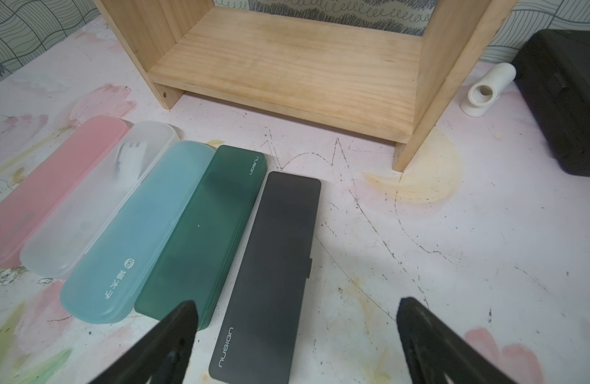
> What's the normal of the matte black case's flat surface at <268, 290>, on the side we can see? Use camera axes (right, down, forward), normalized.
(-0.03, -0.45, -0.89)
